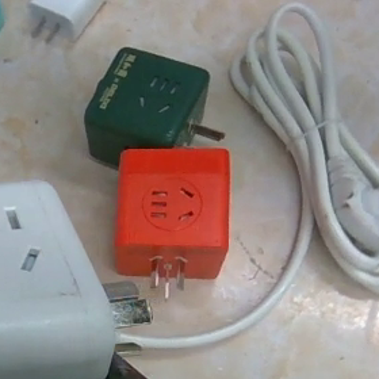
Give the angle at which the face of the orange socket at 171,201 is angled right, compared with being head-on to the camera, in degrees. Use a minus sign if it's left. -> 3
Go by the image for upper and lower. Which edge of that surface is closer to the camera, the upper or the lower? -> lower
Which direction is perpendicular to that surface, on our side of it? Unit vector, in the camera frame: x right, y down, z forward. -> [0.07, -0.41, -0.91]
